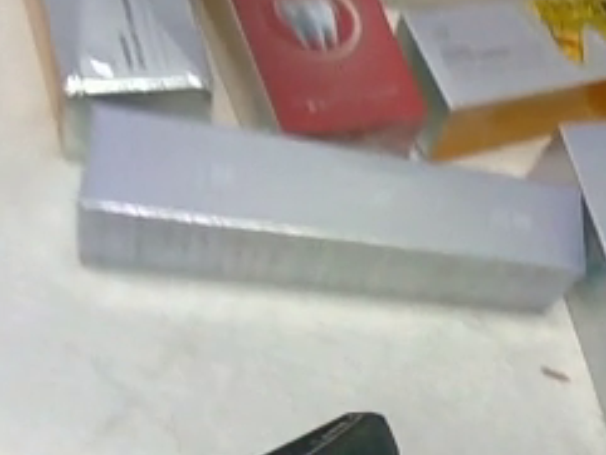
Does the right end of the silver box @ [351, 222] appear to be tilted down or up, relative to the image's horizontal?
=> Down.
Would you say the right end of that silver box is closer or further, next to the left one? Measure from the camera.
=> Further.
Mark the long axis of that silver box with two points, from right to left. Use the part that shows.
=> [585, 256] and [80, 183]
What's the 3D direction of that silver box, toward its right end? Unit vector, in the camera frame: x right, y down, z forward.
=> [0.99, 0.13, 0.10]
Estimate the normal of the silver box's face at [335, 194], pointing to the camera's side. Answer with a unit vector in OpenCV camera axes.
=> [0.15, -0.42, -0.89]
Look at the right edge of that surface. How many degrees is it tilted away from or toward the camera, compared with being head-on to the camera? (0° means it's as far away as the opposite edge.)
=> 12° away.
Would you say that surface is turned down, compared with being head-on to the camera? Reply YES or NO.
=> NO
